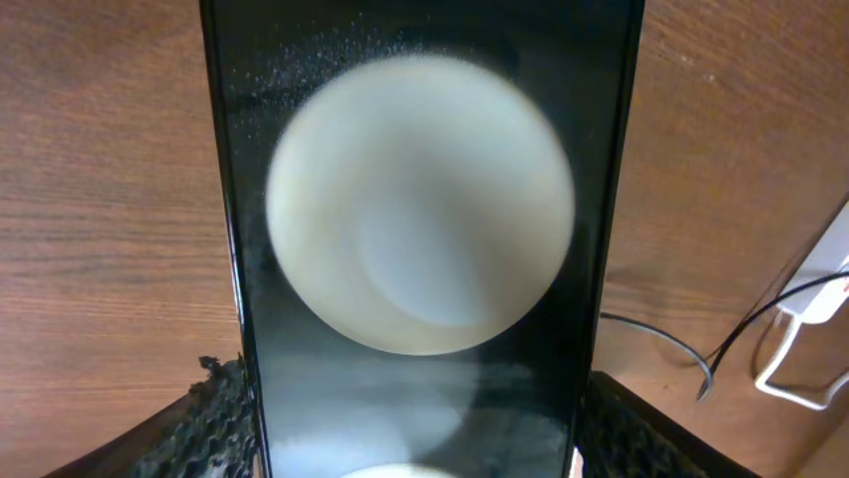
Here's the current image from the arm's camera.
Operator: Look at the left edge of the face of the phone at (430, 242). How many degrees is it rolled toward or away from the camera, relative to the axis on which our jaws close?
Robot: 2° toward
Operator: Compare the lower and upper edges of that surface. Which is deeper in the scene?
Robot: lower
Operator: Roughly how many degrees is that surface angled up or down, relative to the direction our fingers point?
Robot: 8° up
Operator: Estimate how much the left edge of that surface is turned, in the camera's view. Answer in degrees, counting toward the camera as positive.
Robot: 3
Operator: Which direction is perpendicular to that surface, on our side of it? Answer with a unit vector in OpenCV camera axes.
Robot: (0.04, 0.32, -0.95)
